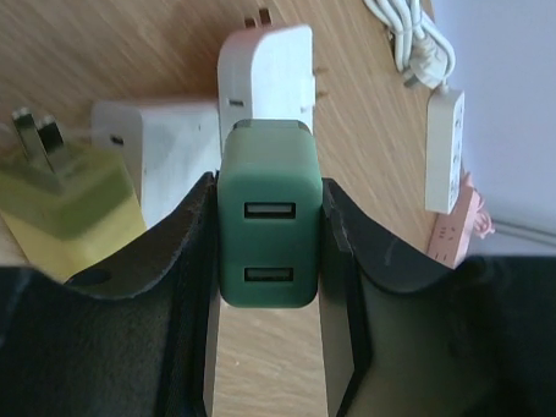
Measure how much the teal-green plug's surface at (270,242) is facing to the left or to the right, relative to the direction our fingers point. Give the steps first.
Normal (right, down, forward): x=0.00, y=0.40, z=-0.92
Fingers: x=-0.01, y=-0.87, z=0.50
Result: left by 1°

